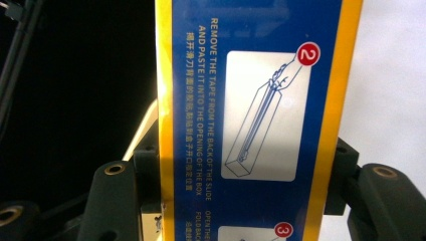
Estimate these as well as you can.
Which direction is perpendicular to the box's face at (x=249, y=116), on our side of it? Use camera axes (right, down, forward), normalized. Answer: [-0.04, 0.23, -0.97]
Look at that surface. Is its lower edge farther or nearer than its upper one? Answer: farther
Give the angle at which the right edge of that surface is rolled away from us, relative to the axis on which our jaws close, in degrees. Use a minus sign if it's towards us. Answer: -3
